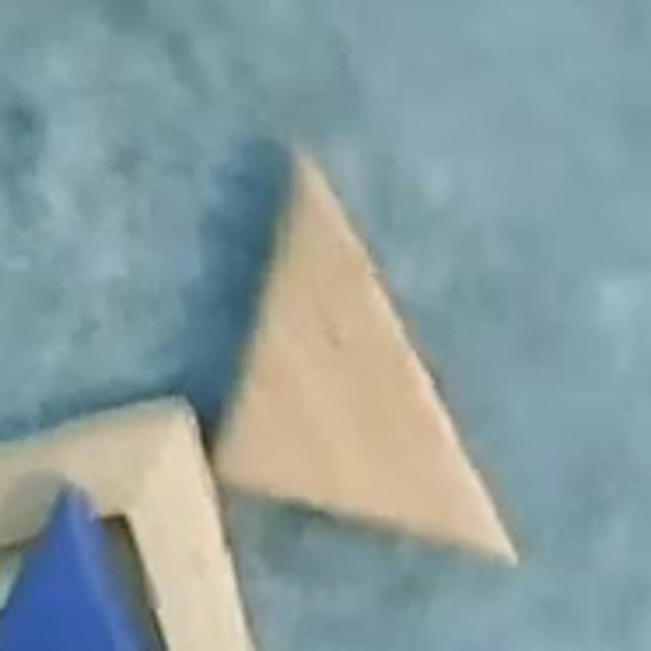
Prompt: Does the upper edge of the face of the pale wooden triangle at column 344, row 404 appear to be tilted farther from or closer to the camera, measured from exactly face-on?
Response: Closer.

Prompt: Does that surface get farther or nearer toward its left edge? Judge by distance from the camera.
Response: Nearer.

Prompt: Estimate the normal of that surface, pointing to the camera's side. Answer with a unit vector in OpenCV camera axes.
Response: x=0.14, y=0.13, z=-0.98

